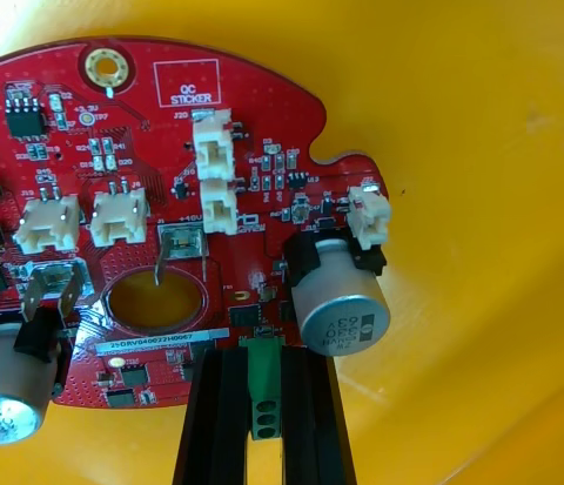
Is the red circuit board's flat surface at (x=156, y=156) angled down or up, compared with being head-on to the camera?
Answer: down
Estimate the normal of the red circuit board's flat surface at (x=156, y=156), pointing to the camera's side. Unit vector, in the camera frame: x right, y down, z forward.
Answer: [0.15, 0.65, -0.74]
